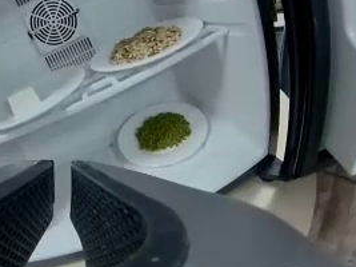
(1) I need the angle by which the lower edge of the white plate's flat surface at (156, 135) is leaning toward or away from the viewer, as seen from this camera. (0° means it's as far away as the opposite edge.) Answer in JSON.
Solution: {"direction": "toward", "degrees": 41}
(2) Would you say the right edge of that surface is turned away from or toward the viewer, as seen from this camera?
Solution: toward
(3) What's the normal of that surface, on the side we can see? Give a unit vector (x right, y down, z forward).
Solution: (-0.13, -0.65, -0.74)
